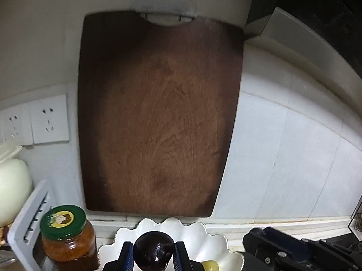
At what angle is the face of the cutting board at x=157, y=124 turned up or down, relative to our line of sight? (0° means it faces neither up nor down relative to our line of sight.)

10 deg down

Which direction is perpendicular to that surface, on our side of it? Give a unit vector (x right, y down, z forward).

x=0.14, y=0.22, z=-0.96

